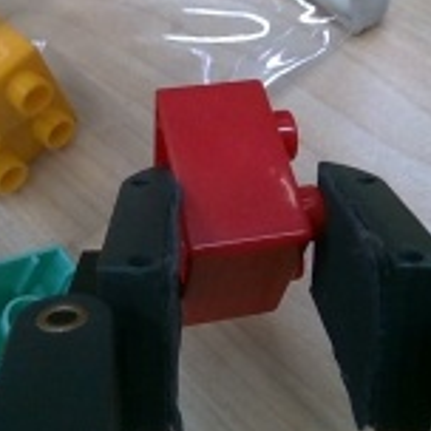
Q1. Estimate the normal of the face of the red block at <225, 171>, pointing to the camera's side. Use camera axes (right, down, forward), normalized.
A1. x=-0.02, y=-0.54, z=-0.84

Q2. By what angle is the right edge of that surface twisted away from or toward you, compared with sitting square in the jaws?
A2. Toward by 3 degrees.

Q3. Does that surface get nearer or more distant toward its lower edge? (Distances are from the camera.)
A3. Nearer.

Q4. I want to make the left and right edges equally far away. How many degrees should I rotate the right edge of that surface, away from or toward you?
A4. Turn it away from me by 1 degree.

